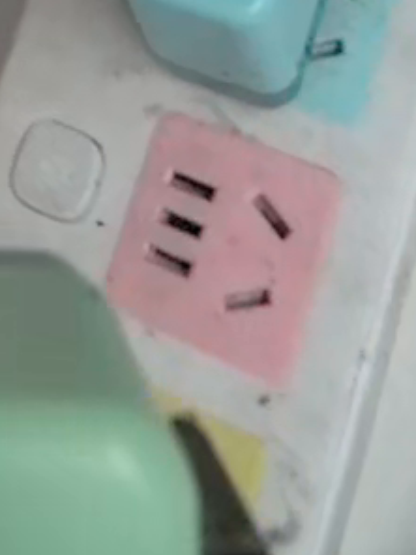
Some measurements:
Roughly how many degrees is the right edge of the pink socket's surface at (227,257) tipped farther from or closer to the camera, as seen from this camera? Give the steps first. Normal (right, down, forward): (-0.15, -0.11, -0.98)
Result: closer to the camera by 8 degrees
